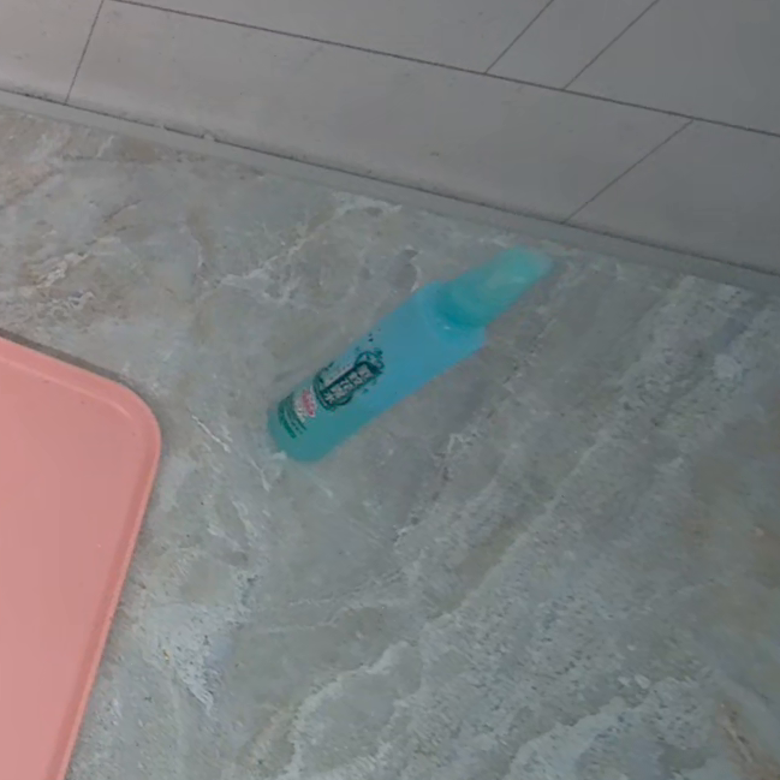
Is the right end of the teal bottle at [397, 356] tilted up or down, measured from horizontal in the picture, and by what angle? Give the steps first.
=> Ends: right [535, 249]; left [280, 448]
Result: 38 degrees up
